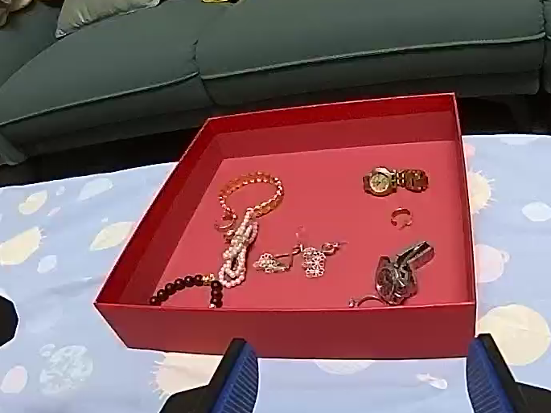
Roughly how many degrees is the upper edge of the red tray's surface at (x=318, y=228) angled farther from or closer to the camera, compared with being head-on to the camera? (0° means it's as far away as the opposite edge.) 49° farther
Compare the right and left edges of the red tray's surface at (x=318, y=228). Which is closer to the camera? Right
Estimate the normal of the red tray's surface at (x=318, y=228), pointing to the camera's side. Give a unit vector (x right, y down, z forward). x=-0.26, y=-0.77, z=-0.59
